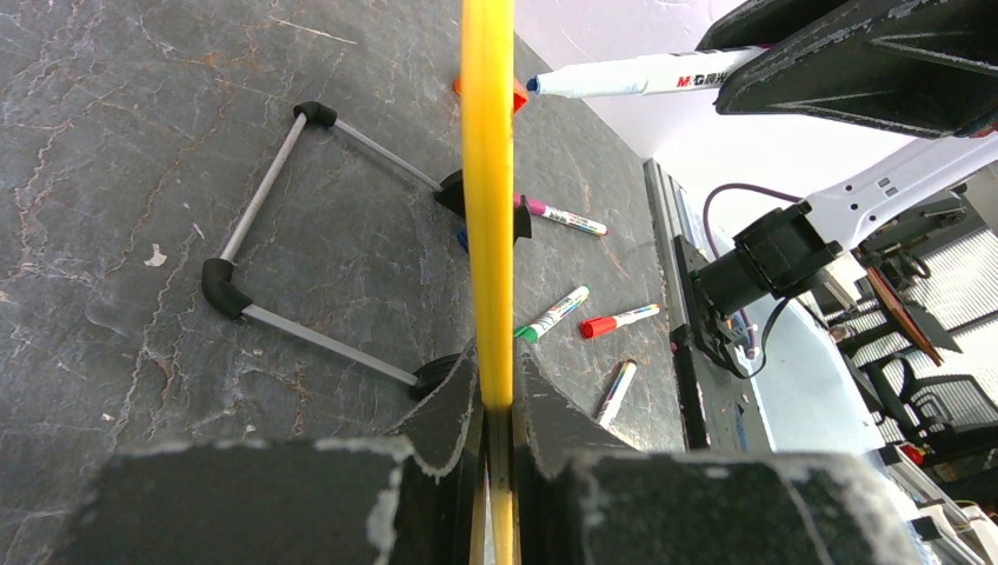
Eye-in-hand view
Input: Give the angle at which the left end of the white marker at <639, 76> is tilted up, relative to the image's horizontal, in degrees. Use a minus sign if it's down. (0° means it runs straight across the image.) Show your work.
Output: Ends: left <526, 88>; right <765, 63>
Result: -6
